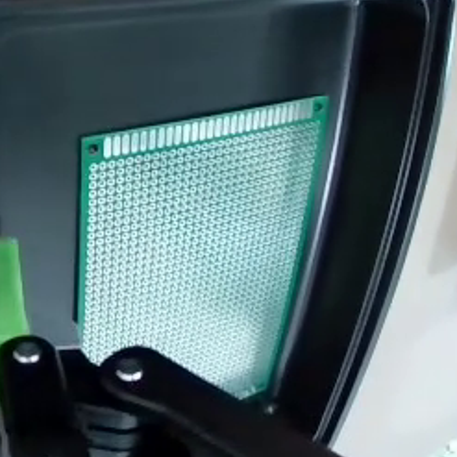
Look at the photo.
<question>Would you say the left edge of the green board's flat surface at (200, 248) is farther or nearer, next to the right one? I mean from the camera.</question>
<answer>Nearer.</answer>
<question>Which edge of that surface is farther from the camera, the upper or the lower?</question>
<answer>Lower.</answer>
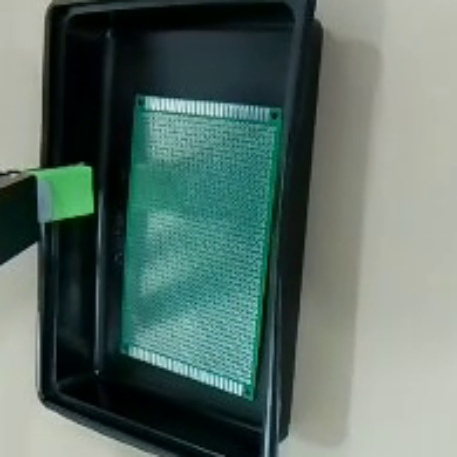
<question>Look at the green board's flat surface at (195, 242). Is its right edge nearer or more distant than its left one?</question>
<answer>Nearer.</answer>
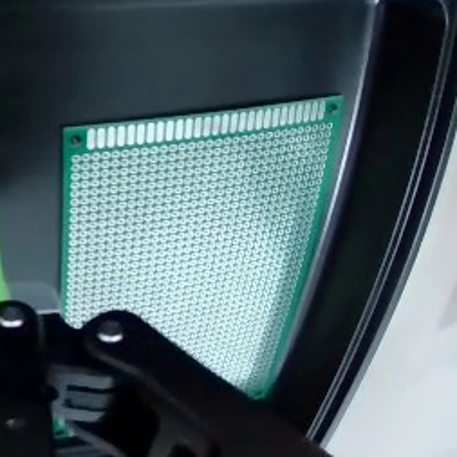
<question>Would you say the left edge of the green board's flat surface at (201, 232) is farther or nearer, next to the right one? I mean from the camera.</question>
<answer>Nearer.</answer>
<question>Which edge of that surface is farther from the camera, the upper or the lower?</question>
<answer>Lower.</answer>
